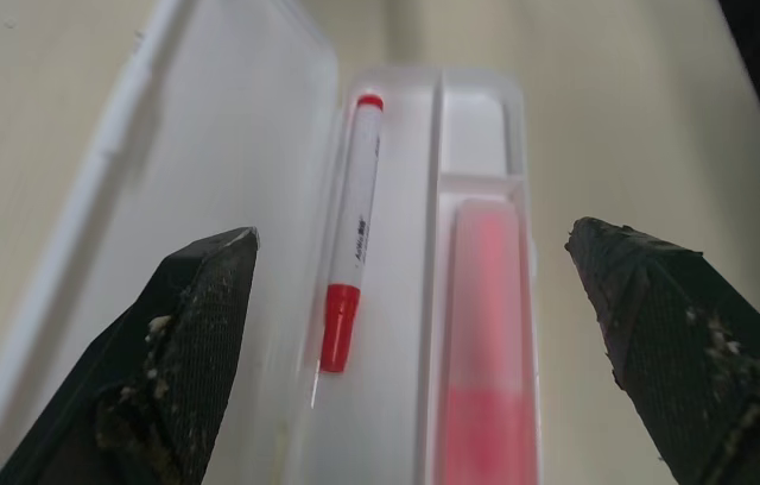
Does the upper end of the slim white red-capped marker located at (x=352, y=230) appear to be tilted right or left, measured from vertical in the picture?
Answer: Right
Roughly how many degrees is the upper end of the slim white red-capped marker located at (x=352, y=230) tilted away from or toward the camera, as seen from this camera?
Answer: 23 degrees away from the camera
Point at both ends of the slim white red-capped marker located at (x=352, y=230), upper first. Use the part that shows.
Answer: (x=373, y=94) and (x=330, y=372)
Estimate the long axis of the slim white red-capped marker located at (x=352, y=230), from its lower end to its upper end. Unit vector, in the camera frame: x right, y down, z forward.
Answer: x=0.12, y=-0.93, z=0.35
